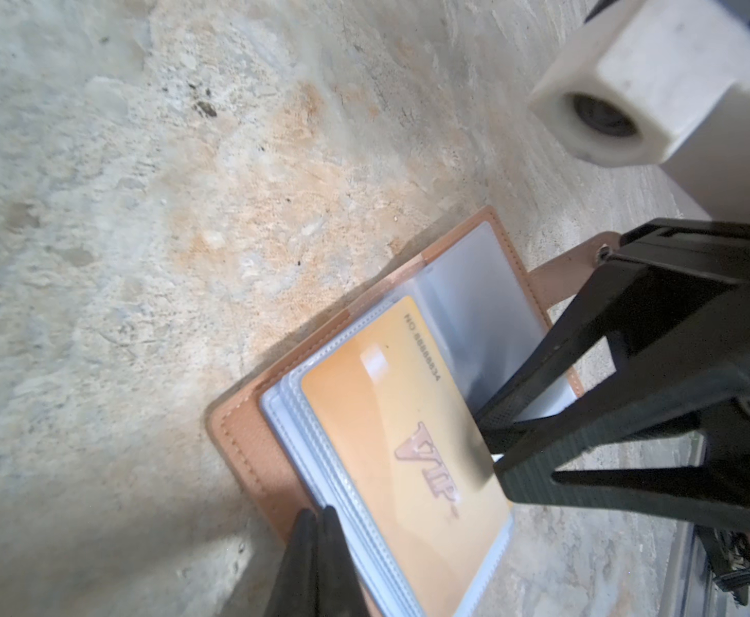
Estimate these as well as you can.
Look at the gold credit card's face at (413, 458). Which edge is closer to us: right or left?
left
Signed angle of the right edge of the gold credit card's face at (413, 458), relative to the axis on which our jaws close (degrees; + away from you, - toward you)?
28
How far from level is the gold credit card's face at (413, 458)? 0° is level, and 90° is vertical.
3 deg
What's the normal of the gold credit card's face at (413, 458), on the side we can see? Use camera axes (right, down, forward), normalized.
[0.62, -0.21, -0.75]
